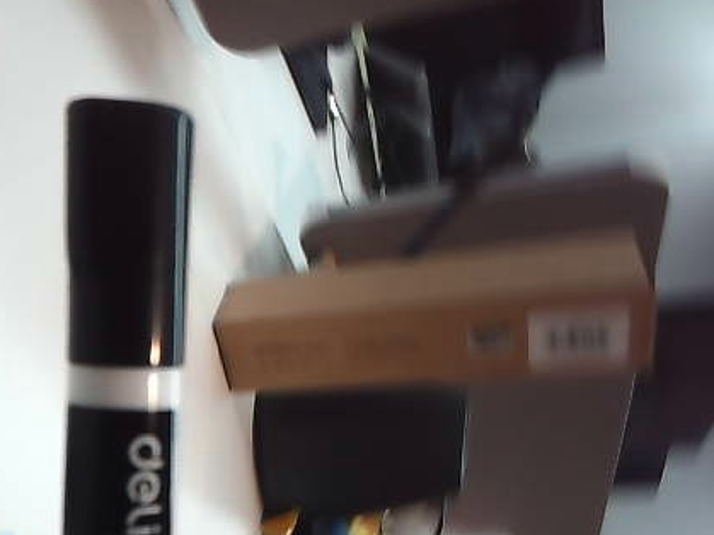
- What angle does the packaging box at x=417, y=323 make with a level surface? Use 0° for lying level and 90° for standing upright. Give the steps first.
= Ends: right x=653, y=295; left x=217, y=346
Axis, left to right (right, down, forward): x=0.97, y=-0.13, z=-0.18
Up: x=0.98, y=-0.11, z=-0.18
Result: 89°.
